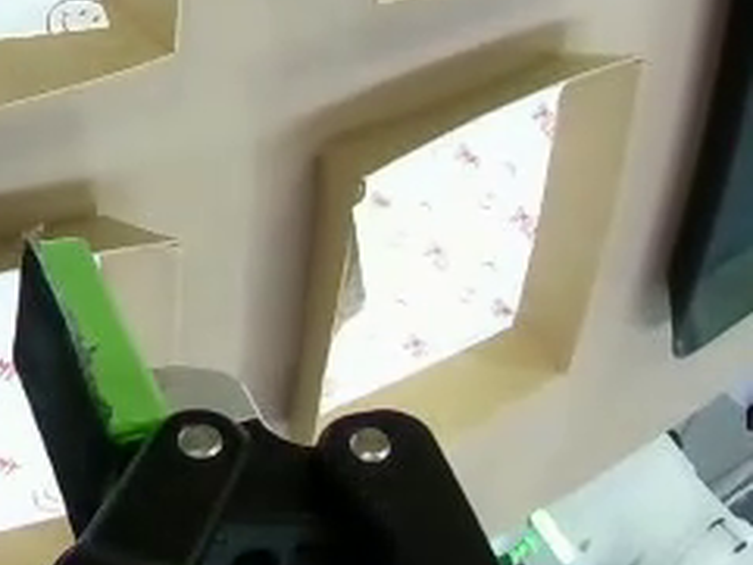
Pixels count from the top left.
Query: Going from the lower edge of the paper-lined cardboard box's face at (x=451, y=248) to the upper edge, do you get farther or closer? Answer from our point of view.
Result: Closer
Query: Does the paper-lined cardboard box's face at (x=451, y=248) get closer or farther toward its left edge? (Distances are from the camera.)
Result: Closer
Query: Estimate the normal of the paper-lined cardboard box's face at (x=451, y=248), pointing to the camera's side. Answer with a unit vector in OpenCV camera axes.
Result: x=0.58, y=0.58, z=-0.57
